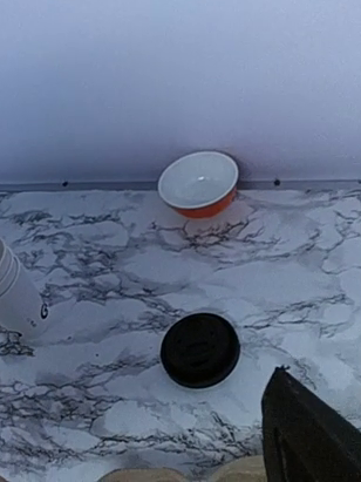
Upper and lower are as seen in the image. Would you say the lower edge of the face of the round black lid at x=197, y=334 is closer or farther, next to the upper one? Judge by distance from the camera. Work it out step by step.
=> Normal (right, down, forward): [-0.26, -0.65, -0.71]
Result: Closer
